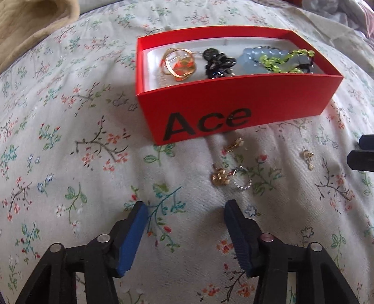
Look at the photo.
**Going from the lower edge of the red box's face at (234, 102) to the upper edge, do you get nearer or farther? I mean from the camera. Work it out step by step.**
Normal (right, down, forward): [0.19, 0.85, -0.49]
Result: Nearer

